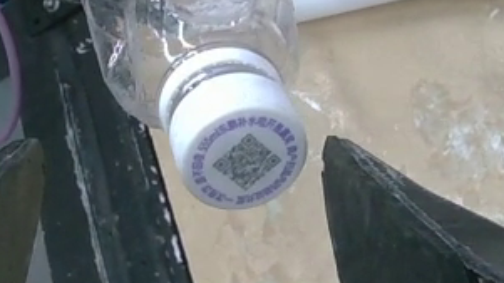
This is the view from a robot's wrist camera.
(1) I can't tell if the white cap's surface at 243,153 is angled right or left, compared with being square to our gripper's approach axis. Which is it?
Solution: Right.
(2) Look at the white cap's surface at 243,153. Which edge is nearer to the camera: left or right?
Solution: The left edge.
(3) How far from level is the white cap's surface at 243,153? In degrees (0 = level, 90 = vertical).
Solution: 57°.
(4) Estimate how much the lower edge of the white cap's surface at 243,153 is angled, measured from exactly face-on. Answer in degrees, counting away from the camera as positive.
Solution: 35
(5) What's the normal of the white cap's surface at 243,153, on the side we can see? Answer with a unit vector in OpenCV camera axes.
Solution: (0.24, 0.54, -0.81)
